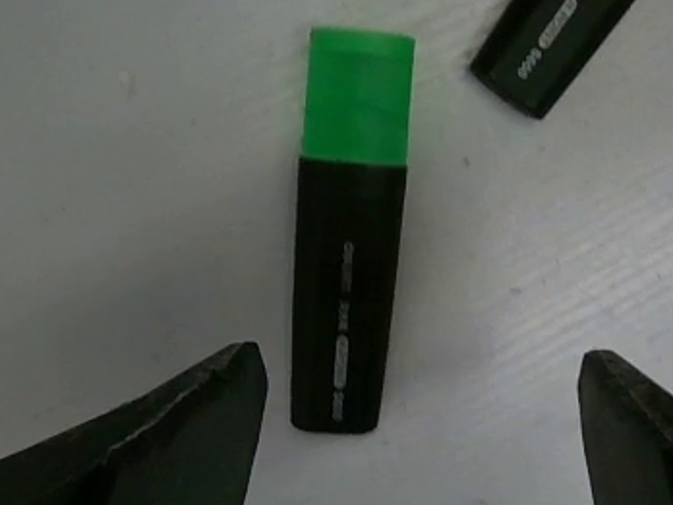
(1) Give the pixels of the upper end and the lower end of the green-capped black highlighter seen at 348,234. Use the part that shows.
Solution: 367,31 and 330,433
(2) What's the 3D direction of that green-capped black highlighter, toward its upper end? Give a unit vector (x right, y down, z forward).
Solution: (0.09, -0.98, -0.20)
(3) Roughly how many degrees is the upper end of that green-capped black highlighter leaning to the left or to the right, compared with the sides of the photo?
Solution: 5° to the right
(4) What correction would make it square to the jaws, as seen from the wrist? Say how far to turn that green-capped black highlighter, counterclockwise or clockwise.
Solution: Turn it 9° counterclockwise
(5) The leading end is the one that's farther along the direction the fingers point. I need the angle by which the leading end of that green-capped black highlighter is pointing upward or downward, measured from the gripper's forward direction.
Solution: 52° upward
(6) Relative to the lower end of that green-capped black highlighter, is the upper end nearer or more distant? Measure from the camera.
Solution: Nearer
